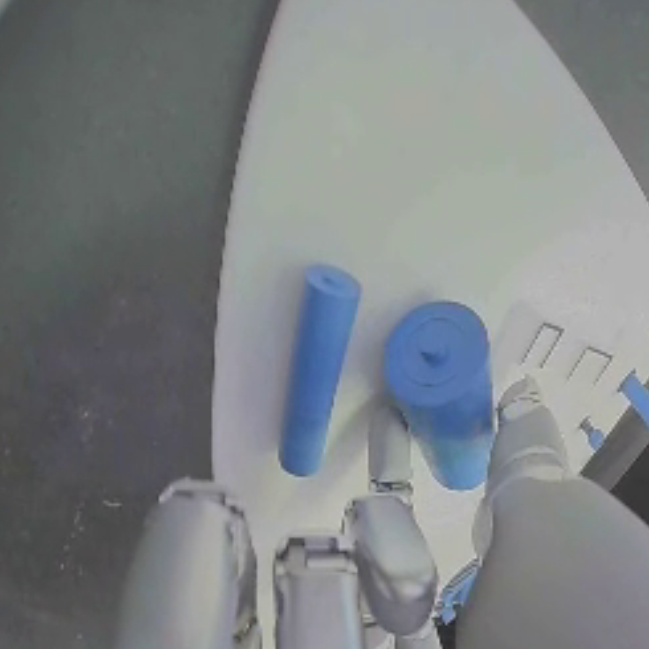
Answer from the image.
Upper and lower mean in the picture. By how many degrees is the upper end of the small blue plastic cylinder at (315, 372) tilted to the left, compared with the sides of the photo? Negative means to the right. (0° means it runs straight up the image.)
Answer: -11
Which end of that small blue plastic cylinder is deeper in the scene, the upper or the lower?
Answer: Lower.
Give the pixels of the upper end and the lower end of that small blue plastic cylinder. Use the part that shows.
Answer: (338, 269) and (297, 475)
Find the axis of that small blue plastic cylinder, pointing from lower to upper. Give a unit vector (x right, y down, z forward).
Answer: (0.23, -0.86, -0.45)
